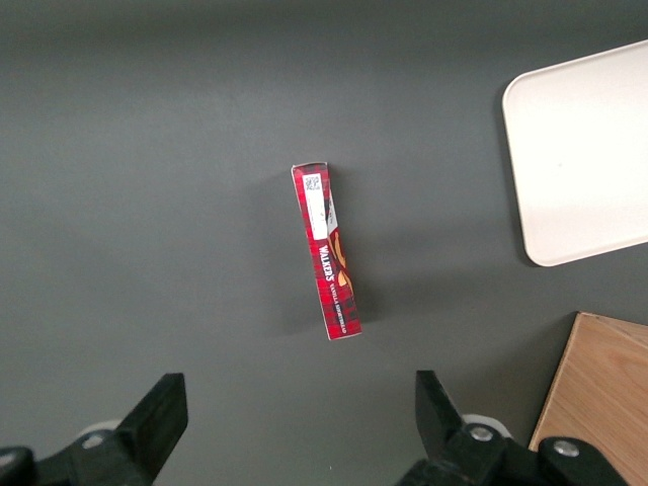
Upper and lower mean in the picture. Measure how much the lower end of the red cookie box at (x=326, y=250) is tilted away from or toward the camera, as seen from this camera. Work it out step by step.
Ends: lower (x=344, y=337); upper (x=308, y=162)
Axis, upper to lower (right, down, forward): [0.20, 0.97, 0.17]
Result: 11 deg away

